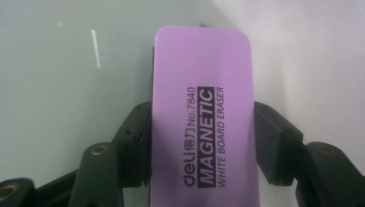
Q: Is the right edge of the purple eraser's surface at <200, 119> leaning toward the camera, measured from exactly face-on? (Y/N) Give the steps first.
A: Normal (right, down, forward): x=0.11, y=-0.13, z=-0.99
Result: N
